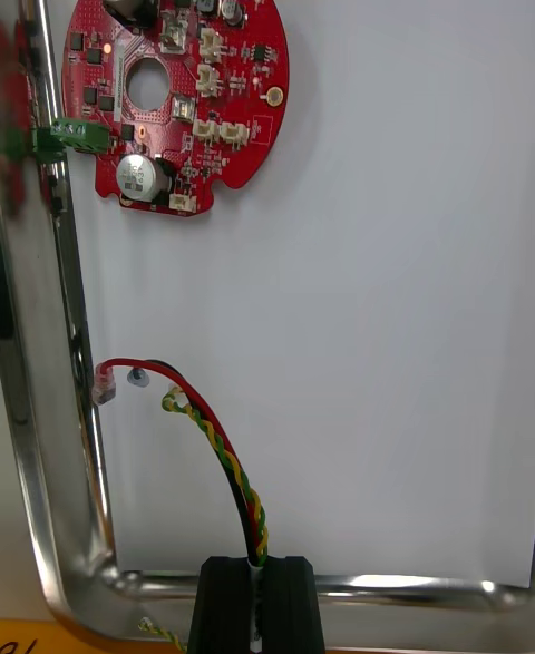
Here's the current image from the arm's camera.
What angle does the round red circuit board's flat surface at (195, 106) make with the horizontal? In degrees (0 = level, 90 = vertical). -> 10°
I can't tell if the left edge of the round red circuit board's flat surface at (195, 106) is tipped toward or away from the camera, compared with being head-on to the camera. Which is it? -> Away from the camera
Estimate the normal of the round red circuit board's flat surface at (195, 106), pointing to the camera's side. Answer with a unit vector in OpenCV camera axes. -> x=-0.22, y=0.18, z=-0.96
